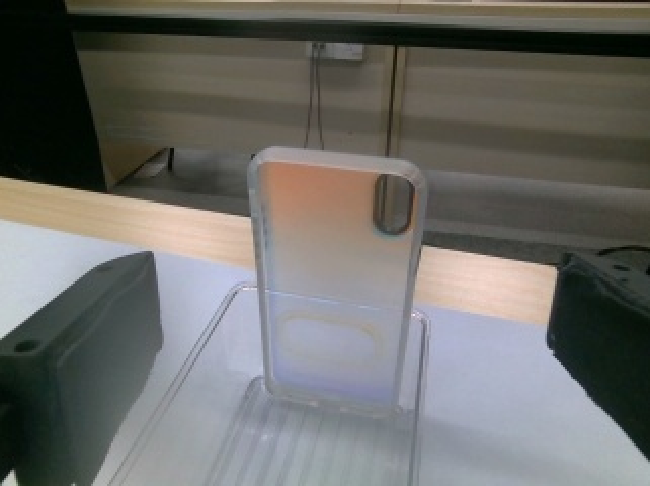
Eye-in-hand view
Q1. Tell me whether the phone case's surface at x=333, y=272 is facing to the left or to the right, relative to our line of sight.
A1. to the left

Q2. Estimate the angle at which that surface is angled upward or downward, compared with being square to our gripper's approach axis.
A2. 16° downward

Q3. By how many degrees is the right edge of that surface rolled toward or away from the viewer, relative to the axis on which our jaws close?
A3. 12° toward the viewer

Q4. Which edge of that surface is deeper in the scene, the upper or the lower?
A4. the lower edge

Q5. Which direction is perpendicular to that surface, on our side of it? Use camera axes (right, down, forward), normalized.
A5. x=-0.19, y=0.55, z=-0.82

